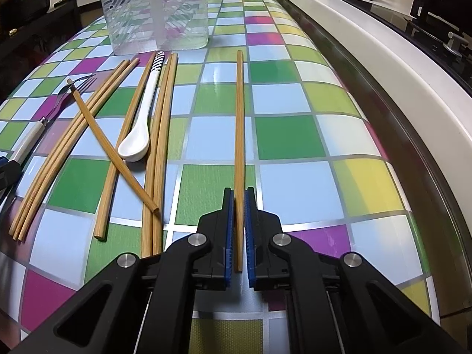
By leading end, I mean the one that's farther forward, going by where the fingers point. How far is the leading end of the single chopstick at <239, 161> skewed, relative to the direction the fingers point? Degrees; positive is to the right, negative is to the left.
1

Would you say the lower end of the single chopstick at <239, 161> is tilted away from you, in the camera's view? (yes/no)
no

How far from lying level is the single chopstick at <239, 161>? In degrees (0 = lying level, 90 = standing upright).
1°

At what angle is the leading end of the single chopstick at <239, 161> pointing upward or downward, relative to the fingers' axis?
31° up

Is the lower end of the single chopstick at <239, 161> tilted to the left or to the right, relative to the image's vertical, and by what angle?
0°

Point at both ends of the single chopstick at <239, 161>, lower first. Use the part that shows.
<239, 272> and <240, 50>

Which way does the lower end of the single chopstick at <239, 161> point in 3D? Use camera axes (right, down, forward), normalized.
(-0.01, 0.81, -0.58)

